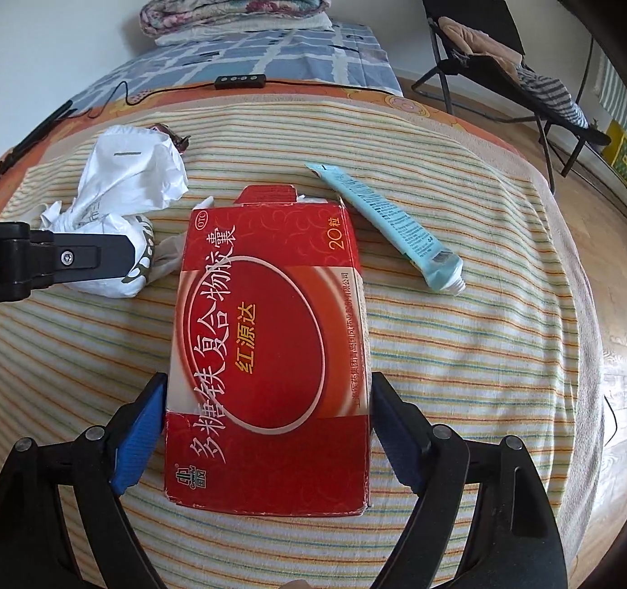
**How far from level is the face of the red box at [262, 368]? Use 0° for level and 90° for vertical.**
1°

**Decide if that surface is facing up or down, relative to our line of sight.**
up

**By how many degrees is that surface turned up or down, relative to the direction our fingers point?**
37° up

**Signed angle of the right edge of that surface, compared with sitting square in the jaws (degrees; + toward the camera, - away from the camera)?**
5

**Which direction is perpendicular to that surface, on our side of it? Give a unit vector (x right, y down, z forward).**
x=0.06, y=-0.40, z=-0.91

